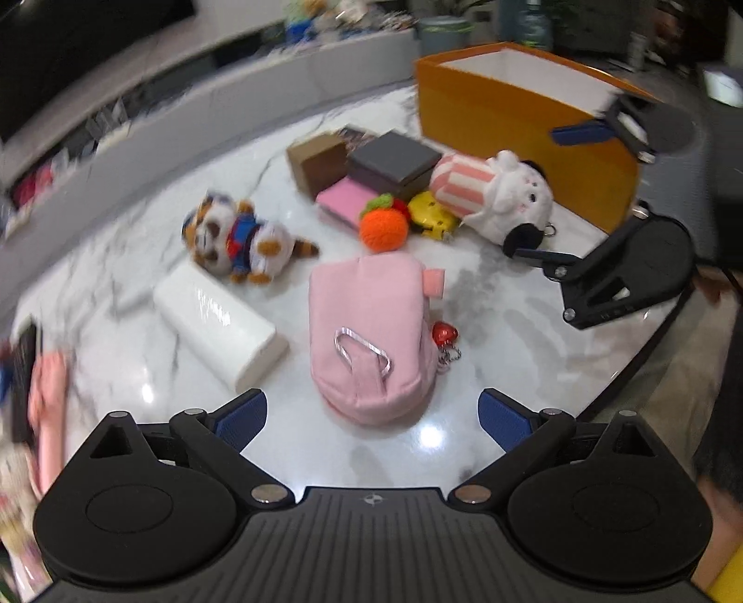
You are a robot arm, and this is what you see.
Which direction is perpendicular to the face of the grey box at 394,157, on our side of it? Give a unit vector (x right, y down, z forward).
x=-0.02, y=-0.51, z=-0.86

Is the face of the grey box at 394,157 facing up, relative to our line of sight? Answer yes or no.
yes

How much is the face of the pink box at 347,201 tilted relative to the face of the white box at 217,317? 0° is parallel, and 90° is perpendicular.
7 degrees

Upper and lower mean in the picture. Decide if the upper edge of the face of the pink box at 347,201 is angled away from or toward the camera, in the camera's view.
away

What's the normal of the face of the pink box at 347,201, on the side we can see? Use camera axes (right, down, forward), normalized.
x=-0.02, y=-0.57, z=-0.82

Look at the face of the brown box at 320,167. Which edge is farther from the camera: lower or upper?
lower

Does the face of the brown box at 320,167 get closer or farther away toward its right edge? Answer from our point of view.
farther away

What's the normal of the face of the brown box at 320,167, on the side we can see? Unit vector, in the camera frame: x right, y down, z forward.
x=0.58, y=0.55, z=-0.61

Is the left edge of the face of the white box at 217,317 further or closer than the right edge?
further

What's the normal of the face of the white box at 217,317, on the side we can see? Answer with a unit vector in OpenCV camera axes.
x=-0.14, y=-0.52, z=-0.84

